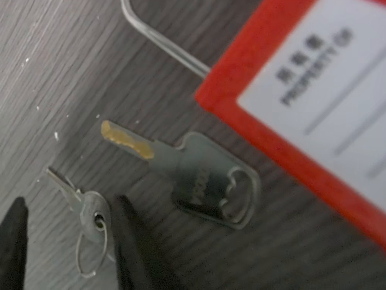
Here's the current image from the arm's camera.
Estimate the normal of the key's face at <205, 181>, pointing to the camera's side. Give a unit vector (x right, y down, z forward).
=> [-0.26, 0.18, -0.95]
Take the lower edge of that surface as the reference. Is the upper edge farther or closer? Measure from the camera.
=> closer
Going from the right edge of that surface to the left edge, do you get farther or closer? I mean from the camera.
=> farther
